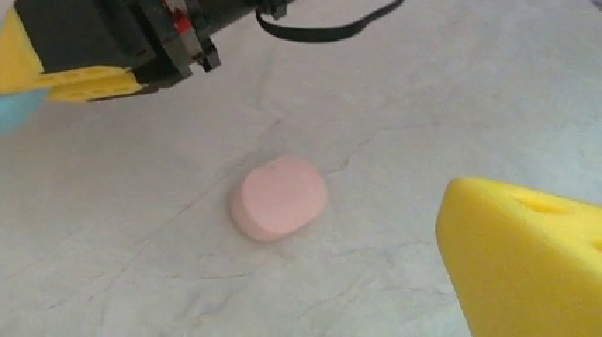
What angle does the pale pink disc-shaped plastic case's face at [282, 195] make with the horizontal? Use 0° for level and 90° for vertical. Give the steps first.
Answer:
Normal (right, down, forward): x=0.47, y=-0.36, z=-0.81
Up: x=0.49, y=-0.39, z=-0.78
Result: 2 deg.
